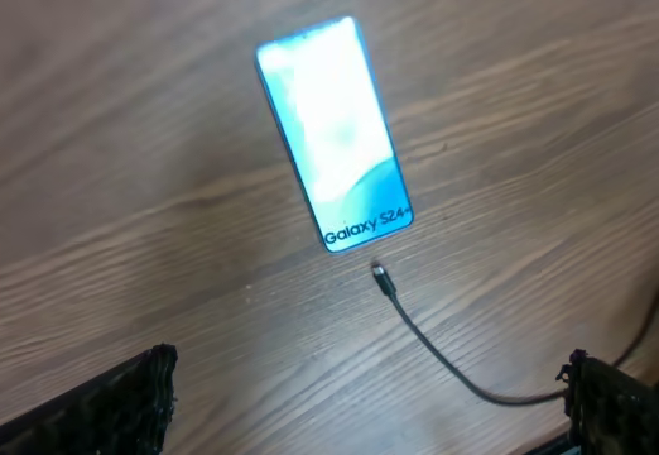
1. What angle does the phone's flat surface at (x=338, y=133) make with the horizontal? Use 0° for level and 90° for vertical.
1°
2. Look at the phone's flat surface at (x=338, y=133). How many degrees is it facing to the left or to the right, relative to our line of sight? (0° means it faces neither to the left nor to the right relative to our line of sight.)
6° right
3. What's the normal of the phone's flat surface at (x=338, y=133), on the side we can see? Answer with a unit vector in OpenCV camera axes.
[0.09, 0.22, -0.97]
